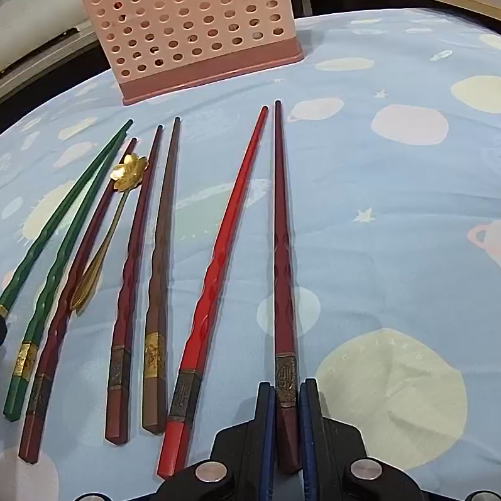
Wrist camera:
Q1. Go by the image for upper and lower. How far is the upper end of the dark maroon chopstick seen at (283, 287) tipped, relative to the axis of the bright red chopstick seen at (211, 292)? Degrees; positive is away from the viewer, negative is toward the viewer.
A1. 2

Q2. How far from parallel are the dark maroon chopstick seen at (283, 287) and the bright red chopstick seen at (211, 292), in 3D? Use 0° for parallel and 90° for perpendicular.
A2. 7°

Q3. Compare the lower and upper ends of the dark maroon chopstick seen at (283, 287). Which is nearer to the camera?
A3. lower

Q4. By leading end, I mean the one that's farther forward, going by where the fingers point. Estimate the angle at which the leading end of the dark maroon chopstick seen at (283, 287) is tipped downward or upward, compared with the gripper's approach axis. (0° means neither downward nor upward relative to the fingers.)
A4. 37° up

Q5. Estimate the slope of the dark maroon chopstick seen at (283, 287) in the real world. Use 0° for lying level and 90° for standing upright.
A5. 1°

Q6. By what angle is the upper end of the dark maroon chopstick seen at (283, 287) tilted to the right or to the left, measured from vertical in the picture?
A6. 2° left

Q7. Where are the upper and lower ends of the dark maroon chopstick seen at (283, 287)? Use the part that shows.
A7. (278, 101) and (289, 474)

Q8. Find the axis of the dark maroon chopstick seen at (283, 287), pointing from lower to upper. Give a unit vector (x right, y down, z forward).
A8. x=0.03, y=-0.71, z=0.71

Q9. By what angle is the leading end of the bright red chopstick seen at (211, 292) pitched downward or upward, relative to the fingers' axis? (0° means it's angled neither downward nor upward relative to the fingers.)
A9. 39° up

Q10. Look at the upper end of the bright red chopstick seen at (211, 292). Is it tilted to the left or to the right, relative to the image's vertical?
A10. right

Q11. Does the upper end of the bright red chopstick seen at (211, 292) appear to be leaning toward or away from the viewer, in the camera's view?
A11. away

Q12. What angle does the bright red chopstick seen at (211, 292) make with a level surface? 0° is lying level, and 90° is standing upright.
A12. 1°

